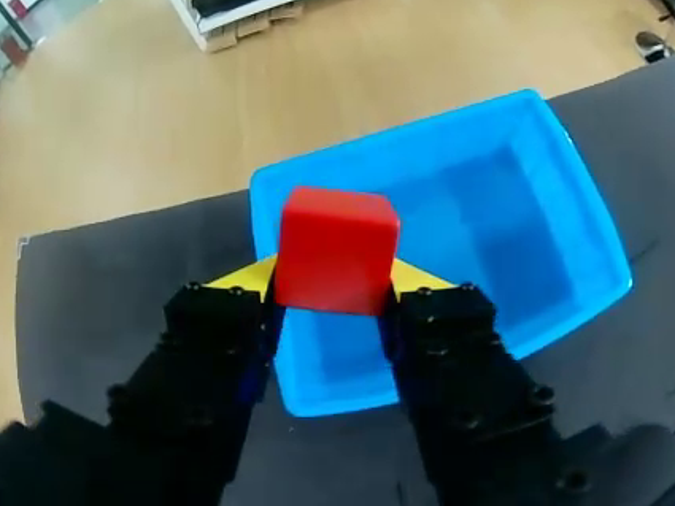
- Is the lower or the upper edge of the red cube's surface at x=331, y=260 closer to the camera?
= the upper edge
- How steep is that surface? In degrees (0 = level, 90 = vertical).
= 44°
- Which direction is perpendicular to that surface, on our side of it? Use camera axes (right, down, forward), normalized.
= [-0.04, 0.51, -0.86]
